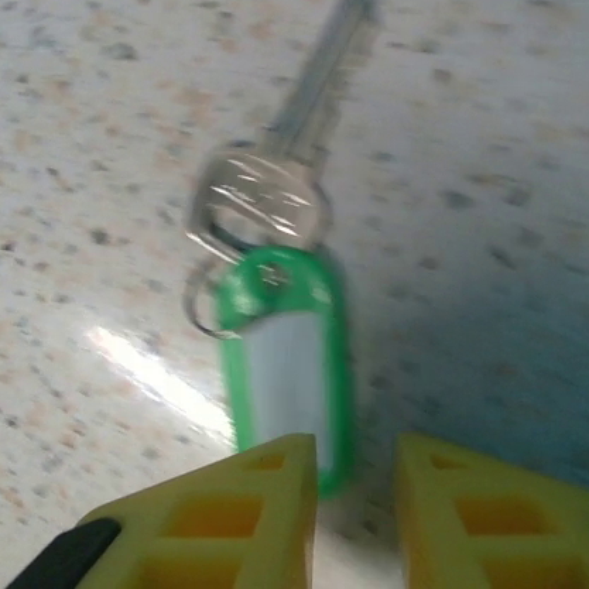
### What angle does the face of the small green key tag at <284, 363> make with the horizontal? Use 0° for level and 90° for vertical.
3°

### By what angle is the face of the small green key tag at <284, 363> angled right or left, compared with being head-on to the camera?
18° left

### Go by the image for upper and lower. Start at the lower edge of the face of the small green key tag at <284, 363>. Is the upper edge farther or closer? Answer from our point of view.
Closer

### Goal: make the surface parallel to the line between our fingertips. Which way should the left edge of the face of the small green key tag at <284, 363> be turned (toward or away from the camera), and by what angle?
Turn it 10° toward the camera

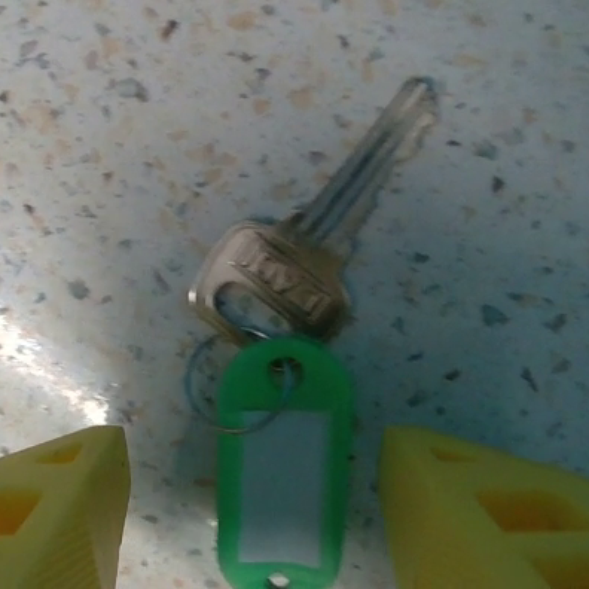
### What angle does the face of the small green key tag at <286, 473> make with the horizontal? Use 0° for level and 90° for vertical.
4°

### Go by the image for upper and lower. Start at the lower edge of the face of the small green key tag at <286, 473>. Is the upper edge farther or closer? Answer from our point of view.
Closer

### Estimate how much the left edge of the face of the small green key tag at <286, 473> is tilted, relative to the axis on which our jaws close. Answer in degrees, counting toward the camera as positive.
-4

